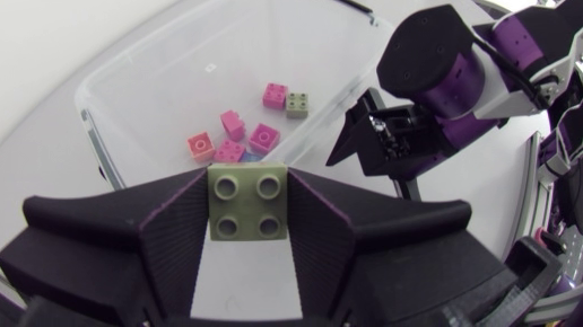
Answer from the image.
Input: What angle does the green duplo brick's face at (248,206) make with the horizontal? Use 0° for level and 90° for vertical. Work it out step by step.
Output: Normal (right, down, forward): x=0.17, y=0.11, z=-0.98
Up: x=0.05, y=-0.39, z=-0.92
Result: 30 degrees
